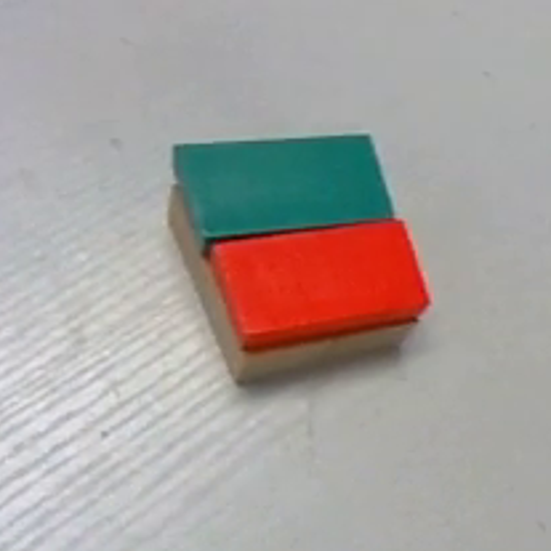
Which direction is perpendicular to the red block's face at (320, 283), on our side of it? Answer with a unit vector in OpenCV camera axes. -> (0.13, -0.30, -0.95)
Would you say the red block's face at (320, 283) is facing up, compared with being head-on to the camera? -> Yes
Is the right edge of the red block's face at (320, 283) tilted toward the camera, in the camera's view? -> No
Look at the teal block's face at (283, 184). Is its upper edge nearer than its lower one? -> No
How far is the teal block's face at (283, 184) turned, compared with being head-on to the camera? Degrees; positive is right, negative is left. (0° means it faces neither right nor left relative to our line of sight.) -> 8
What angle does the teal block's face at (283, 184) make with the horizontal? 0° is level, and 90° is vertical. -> 0°
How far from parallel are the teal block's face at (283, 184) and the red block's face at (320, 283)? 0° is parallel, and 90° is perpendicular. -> 2°
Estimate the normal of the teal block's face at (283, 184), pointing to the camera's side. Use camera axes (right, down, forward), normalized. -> (0.12, -0.33, -0.94)
